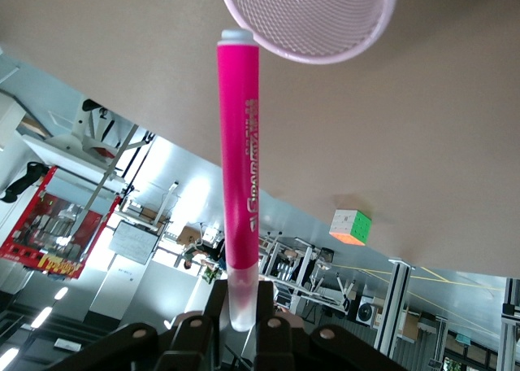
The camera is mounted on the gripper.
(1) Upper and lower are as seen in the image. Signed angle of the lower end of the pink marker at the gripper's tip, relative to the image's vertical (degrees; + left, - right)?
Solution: -2
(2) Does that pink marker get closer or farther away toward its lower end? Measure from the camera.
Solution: Farther away.
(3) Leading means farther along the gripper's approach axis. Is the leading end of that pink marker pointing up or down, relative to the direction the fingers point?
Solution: Down.
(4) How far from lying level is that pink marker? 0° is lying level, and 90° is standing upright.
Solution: 42 degrees.
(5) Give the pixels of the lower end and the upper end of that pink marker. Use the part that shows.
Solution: [245, 330] and [236, 28]
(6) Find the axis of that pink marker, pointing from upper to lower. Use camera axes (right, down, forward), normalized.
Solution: [0.00, 0.90, 0.44]
